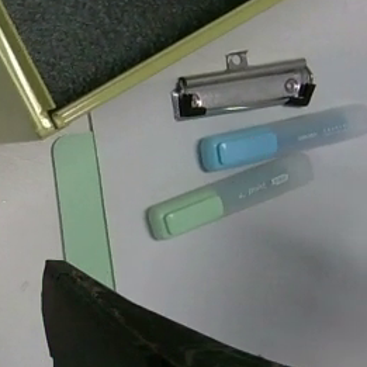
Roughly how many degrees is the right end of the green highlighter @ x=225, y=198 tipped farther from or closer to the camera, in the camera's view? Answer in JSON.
{"direction": "farther", "degrees": 34}
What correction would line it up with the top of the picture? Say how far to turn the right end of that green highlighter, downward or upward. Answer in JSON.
{"turn": "down", "degrees": 20}
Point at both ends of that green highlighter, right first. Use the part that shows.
x=312, y=166 and x=148, y=225
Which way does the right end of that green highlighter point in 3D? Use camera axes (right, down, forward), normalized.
x=0.80, y=-0.31, z=0.51
